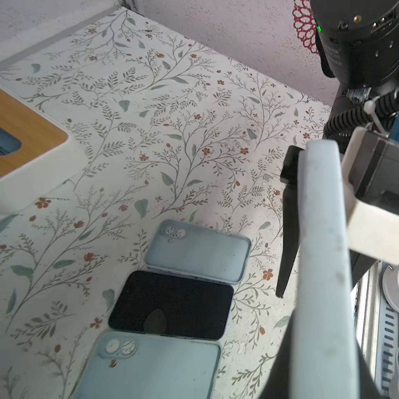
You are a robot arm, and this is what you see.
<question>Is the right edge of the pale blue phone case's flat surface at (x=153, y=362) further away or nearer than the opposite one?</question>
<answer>nearer</answer>
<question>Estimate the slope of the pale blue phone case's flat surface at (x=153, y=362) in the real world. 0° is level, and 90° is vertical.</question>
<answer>1°</answer>
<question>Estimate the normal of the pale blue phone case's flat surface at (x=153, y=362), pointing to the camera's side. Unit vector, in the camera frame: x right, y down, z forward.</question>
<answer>[-0.07, -0.48, -0.88]</answer>
